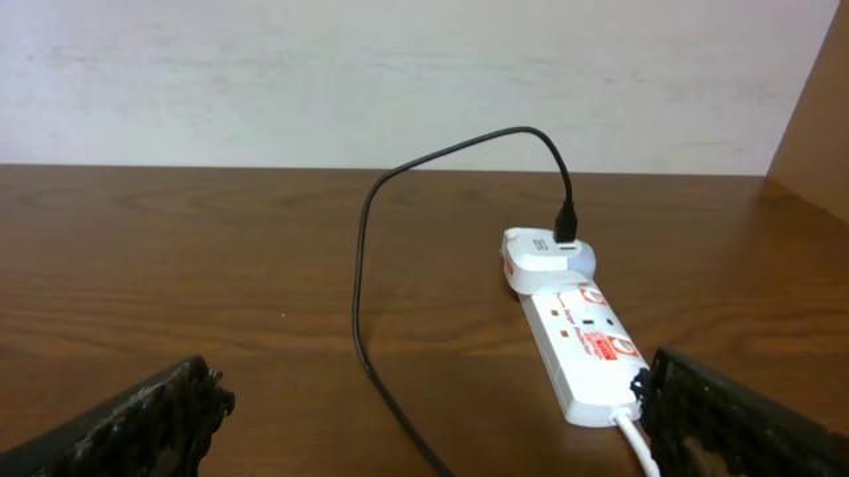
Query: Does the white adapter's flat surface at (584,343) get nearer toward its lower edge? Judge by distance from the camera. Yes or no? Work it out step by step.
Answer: Normal (right, down, forward): x=0.01, y=-0.86, z=-0.52
Result: yes
